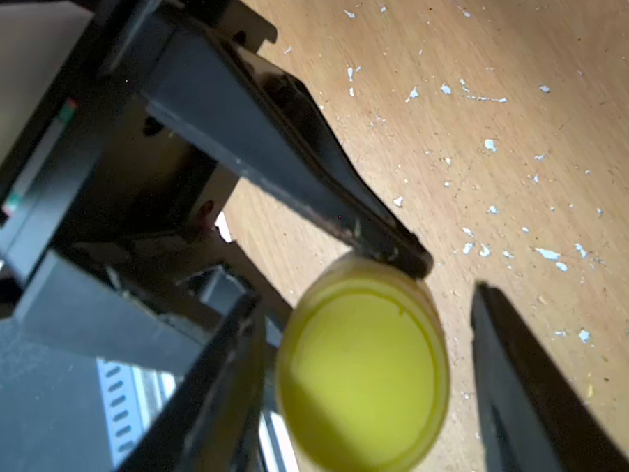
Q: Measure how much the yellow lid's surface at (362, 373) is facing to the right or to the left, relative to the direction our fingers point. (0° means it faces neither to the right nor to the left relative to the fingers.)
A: left by 6 deg
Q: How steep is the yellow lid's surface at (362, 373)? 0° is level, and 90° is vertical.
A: 20 deg
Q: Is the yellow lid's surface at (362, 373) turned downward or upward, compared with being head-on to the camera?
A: down
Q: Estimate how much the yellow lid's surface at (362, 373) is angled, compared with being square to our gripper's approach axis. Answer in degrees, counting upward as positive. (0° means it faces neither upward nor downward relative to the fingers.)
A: 38
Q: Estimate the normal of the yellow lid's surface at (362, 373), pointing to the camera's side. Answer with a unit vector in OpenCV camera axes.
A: (-0.17, 0.16, -0.97)
